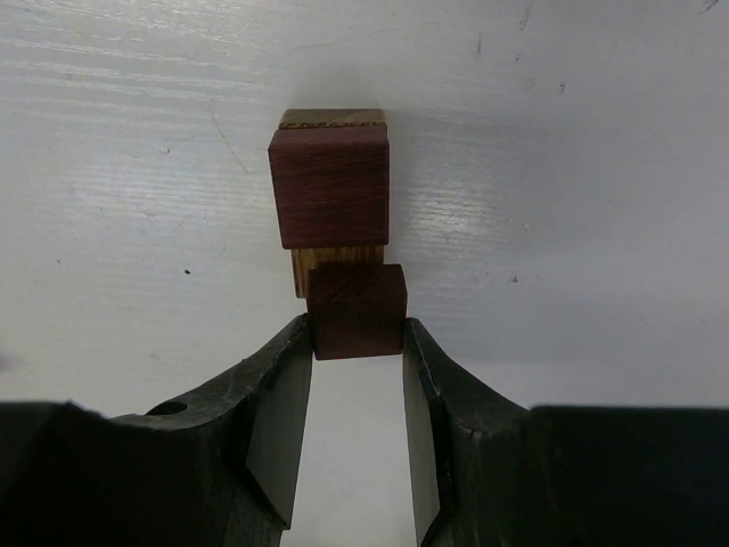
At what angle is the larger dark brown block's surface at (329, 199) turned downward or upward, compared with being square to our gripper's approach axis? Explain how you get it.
Normal (right, down, forward): x=0.00, y=0.54, z=-0.84
Fingers: x=0.02, y=-0.77, z=0.64
Result: 18° upward.
